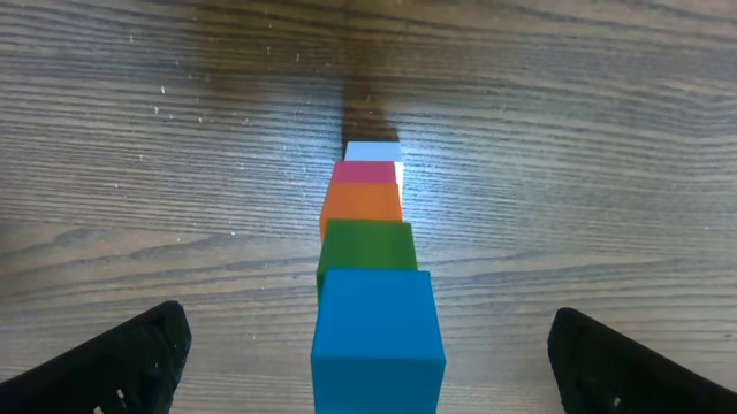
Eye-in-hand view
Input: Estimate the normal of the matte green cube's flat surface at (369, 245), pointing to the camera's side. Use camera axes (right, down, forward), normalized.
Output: [-0.06, -0.74, -0.67]
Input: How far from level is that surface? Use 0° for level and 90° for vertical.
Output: 77 degrees
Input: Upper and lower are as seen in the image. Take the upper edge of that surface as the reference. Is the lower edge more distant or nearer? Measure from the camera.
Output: nearer
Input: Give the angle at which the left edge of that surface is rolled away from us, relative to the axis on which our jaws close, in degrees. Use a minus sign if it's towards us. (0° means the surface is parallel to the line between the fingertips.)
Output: 4
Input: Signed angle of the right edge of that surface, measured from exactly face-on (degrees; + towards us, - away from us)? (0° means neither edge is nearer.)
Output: 4
